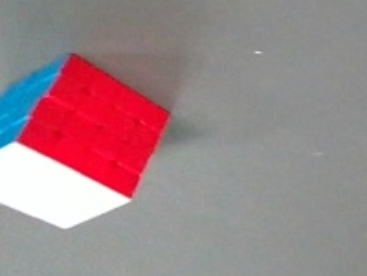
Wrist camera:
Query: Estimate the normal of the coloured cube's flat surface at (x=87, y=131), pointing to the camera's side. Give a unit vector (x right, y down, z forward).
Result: x=0.55, y=-0.30, z=-0.78
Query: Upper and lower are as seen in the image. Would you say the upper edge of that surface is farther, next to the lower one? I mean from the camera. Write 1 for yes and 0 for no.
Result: 1
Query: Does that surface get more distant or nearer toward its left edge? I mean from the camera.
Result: nearer
